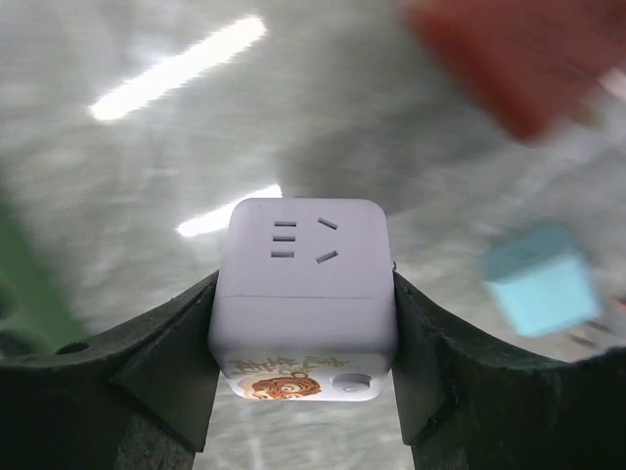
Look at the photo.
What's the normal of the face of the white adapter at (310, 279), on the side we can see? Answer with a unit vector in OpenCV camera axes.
[-0.01, -0.63, -0.78]
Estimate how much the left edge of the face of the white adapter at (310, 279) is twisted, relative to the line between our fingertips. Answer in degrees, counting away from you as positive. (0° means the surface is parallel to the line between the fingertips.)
-1
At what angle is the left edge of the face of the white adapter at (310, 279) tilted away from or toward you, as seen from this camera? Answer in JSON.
{"direction": "away", "degrees": 1}
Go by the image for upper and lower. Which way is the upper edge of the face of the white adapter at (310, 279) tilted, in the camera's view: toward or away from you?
away
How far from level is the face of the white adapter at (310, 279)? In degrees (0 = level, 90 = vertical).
72 deg
